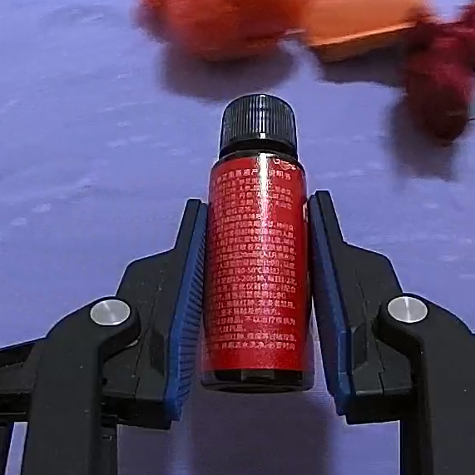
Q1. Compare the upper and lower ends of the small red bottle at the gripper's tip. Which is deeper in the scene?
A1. Upper

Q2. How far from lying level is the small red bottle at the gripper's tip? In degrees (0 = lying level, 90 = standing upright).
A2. 3°

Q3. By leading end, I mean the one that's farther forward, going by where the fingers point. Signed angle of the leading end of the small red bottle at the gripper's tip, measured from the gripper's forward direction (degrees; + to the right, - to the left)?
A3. 1

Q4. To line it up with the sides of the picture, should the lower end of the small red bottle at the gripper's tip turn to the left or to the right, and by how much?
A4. Turn it right by 1°

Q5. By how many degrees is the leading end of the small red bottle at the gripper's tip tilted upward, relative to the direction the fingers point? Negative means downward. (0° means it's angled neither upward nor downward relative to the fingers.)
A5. 34

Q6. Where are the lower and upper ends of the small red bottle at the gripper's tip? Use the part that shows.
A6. (254, 391) and (258, 94)

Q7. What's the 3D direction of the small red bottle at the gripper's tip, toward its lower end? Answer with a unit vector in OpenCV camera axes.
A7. (-0.03, 0.92, -0.40)

